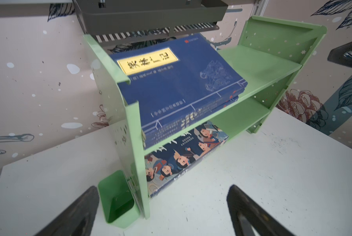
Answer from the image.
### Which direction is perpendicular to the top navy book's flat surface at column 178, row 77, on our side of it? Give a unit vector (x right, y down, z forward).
[0.25, -0.52, -0.82]

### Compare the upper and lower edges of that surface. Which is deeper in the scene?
upper

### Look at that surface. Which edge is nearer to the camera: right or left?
left

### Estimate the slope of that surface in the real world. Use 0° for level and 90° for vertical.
17°

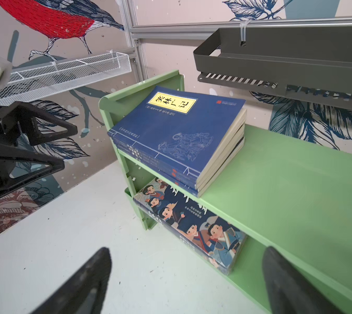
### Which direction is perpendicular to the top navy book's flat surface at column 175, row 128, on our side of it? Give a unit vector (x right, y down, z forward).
[-0.32, -0.59, -0.74]

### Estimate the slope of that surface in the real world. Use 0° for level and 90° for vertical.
18°

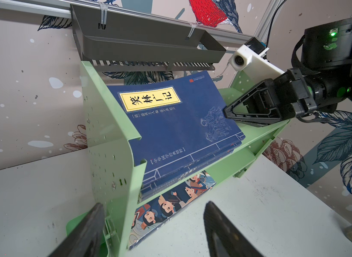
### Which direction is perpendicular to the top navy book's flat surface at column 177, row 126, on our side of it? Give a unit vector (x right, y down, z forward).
[0.42, -0.52, -0.74]

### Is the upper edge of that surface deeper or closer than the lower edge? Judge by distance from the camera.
deeper

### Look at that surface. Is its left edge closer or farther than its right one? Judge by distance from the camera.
closer

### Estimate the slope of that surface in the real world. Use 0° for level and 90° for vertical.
19°

